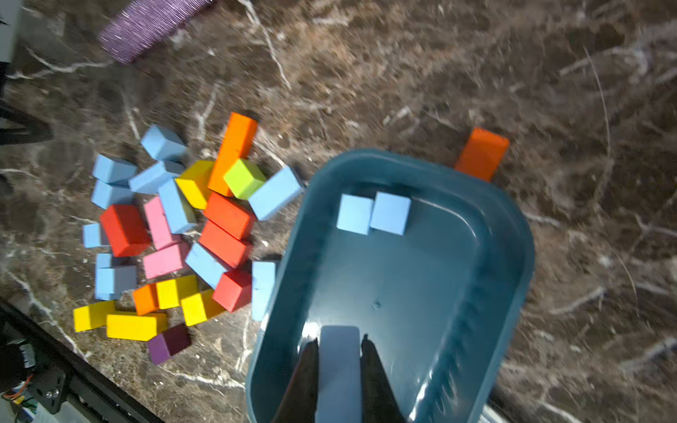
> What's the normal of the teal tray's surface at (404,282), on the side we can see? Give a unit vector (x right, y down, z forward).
(-0.27, -0.05, -0.96)
